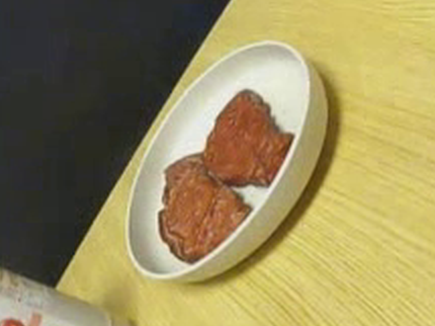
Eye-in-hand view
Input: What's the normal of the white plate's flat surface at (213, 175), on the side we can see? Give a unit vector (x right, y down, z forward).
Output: (-0.77, -0.43, -0.48)
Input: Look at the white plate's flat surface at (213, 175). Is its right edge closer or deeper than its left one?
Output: closer
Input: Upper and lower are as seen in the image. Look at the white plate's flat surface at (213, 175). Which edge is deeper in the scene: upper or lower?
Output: upper
